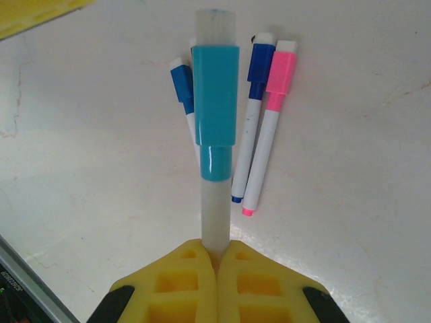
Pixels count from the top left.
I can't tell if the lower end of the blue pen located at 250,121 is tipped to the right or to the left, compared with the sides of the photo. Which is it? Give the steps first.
Ends: lower 236,202; upper 266,32
Result: Left.
